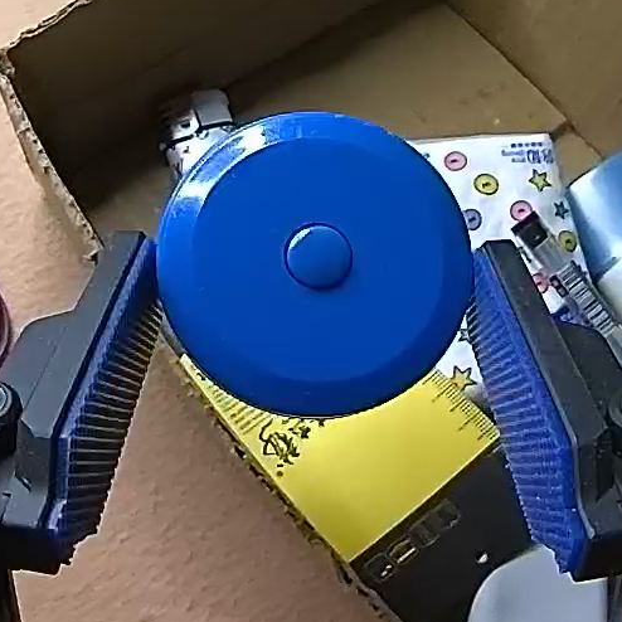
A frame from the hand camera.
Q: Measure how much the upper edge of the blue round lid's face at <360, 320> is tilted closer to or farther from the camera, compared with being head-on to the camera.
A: Farther by 4°.
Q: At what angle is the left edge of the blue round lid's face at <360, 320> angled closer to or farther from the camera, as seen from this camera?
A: Closer by 8°.
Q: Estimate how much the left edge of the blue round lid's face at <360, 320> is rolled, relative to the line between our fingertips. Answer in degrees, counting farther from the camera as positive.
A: -4
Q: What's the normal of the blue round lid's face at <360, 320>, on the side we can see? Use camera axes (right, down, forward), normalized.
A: [0.08, -0.07, -0.99]
